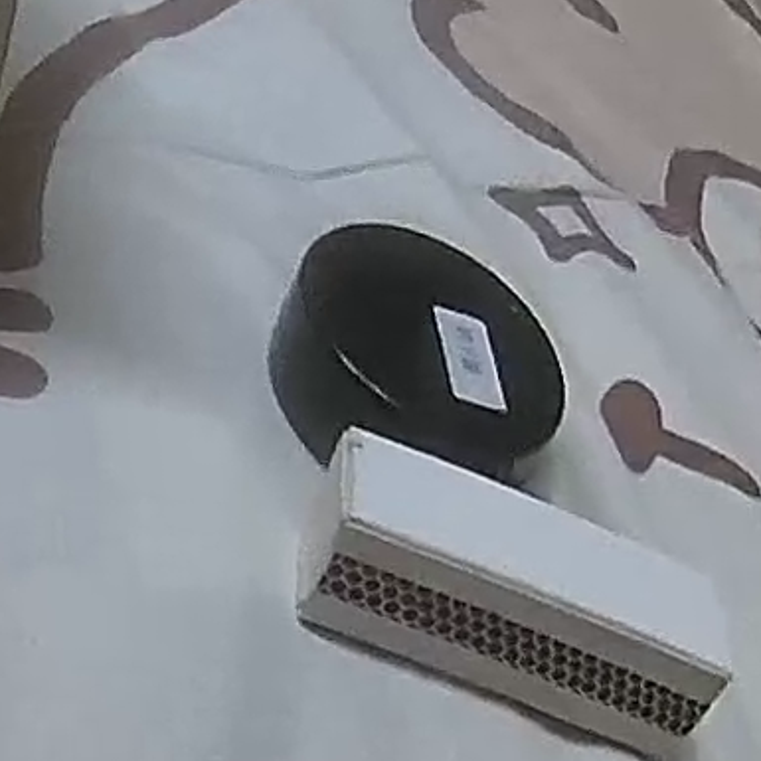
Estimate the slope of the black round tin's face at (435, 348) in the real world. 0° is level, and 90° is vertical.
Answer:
6 degrees.
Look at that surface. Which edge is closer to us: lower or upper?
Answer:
Lower.
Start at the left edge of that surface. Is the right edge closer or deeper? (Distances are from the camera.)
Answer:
Deeper.
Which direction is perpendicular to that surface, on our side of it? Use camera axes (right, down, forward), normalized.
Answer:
(0.39, -0.67, -0.63)
